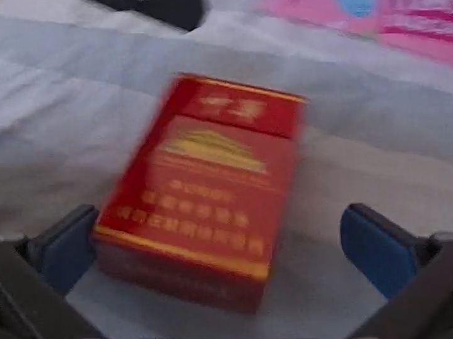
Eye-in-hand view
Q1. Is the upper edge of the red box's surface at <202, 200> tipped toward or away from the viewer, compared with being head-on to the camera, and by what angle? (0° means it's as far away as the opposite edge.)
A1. 42 degrees away from the viewer

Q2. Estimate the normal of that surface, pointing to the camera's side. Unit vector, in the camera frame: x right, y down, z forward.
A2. [0.00, -0.72, -0.70]

